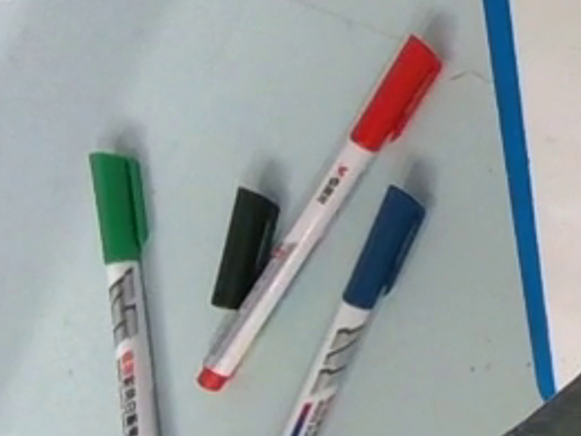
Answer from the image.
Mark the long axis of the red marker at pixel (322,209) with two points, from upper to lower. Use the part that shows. (430,47) and (204,387)
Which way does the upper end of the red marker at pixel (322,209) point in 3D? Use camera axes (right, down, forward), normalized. (0.50, -0.83, -0.26)
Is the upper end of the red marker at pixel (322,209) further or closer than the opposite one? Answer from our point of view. Closer.
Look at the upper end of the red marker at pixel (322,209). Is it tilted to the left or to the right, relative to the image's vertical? Right.
